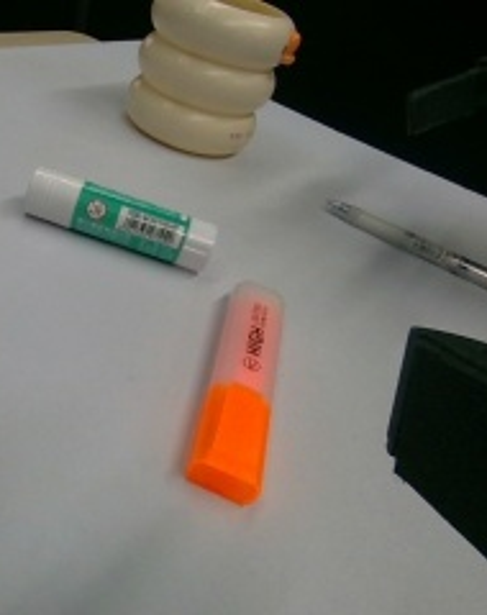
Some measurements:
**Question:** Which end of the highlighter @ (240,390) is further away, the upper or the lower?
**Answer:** upper

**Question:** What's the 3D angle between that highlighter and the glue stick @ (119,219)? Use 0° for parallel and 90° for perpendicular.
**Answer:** 84°

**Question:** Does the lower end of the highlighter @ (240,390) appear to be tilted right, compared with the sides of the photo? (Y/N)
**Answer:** N

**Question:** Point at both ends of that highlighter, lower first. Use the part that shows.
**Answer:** (219,498) and (260,284)

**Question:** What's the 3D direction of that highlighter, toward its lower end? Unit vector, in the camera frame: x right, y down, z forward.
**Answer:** [-0.12, 0.55, -0.83]

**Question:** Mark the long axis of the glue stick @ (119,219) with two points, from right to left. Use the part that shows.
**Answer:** (211,250) and (27,188)

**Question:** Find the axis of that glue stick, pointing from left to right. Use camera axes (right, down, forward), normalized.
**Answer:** [0.92, 0.33, 0.22]

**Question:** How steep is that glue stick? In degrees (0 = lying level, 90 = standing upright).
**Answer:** 1°

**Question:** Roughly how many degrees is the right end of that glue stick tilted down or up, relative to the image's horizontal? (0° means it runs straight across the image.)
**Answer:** down by 18°

